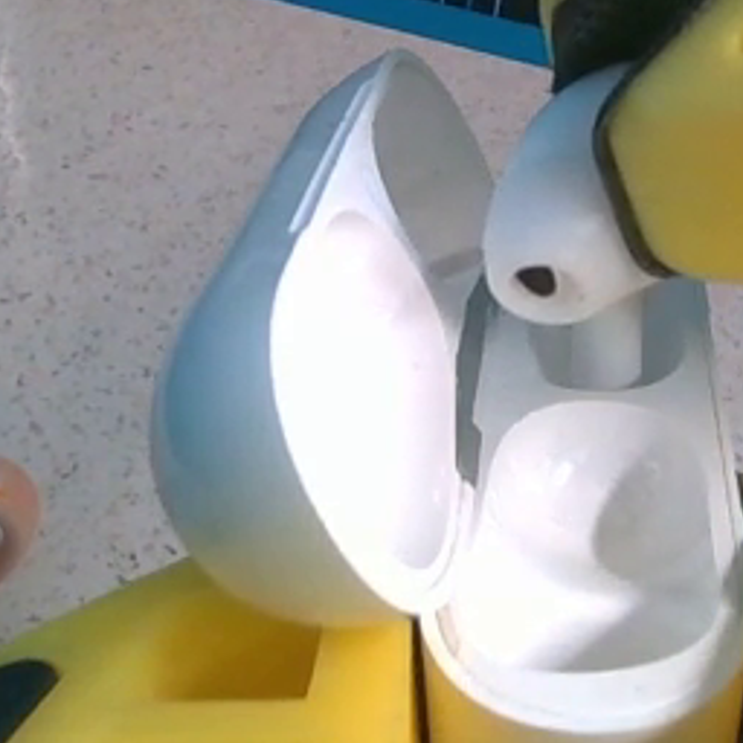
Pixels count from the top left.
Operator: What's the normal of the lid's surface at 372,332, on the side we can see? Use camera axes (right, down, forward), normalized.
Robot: (0.82, -0.34, -0.45)
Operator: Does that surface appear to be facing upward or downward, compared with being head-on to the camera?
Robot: upward
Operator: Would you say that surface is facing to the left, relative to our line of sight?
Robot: no
